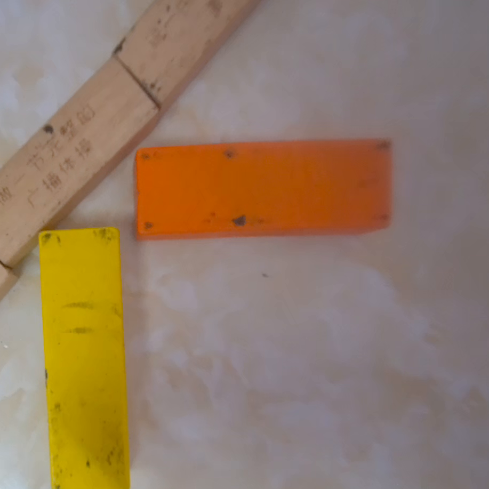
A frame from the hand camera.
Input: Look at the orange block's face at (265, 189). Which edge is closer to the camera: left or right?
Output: The left edge.
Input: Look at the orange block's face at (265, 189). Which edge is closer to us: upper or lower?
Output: The lower edge.
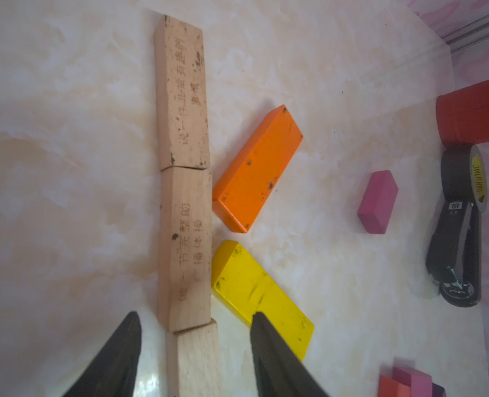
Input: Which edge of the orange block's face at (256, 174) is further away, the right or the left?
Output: The right edge.
